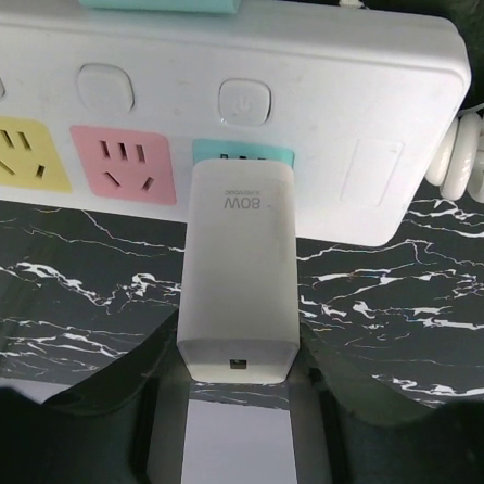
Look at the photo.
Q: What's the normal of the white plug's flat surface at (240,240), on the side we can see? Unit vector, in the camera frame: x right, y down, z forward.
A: (0.01, -0.47, -0.88)
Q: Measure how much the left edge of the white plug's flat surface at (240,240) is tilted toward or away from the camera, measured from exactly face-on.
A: toward the camera by 1 degree
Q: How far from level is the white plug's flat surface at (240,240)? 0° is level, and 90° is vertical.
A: 80 degrees
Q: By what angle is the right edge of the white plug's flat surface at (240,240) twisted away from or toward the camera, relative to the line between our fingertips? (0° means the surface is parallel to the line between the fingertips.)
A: away from the camera by 1 degree
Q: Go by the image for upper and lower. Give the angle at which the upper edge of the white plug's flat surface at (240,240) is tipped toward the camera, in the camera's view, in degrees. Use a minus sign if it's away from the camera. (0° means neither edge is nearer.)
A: -28
